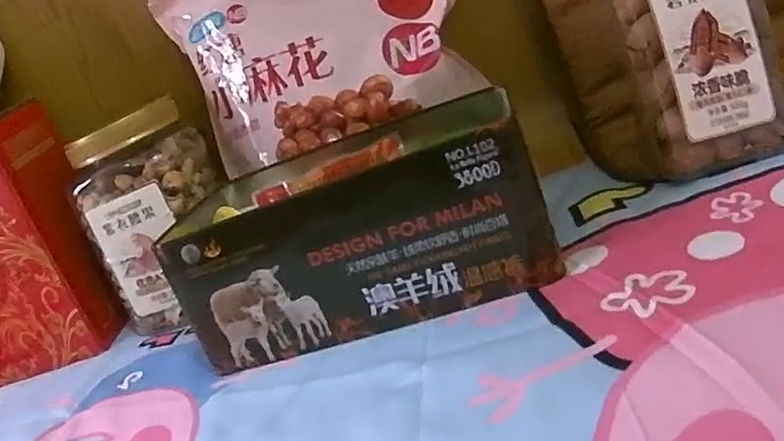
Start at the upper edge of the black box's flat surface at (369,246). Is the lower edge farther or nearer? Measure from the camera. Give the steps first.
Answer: Normal (right, down, forward): x=-0.10, y=0.32, z=-0.94
Result: Farther
